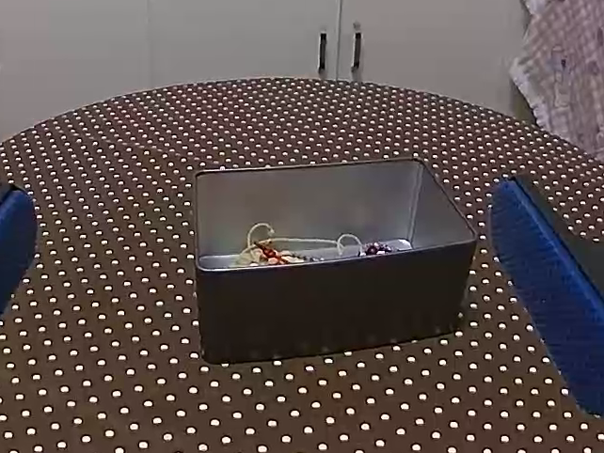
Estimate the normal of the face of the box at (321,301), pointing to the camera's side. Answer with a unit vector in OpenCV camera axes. x=0.18, y=0.57, z=-0.80
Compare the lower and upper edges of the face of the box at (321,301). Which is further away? The lower edge
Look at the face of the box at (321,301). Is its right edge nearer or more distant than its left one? More distant
